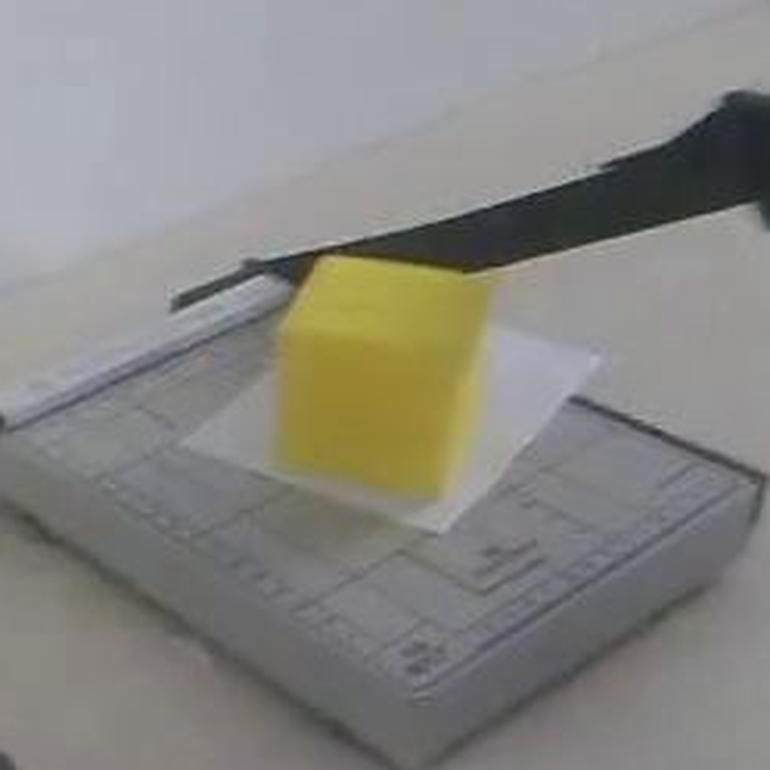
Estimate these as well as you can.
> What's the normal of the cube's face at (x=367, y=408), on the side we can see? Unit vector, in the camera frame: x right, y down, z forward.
x=-0.34, y=0.39, z=-0.86
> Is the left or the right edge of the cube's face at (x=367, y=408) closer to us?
The right edge.
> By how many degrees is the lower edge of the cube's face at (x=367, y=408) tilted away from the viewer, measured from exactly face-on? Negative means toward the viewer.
25
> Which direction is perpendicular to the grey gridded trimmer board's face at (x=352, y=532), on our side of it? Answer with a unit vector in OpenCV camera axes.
x=0.07, y=-0.86, z=-0.51
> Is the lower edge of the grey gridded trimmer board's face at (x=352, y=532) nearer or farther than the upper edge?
Nearer.
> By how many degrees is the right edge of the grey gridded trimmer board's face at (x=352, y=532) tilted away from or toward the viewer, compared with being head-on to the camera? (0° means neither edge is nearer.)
7° away from the viewer.
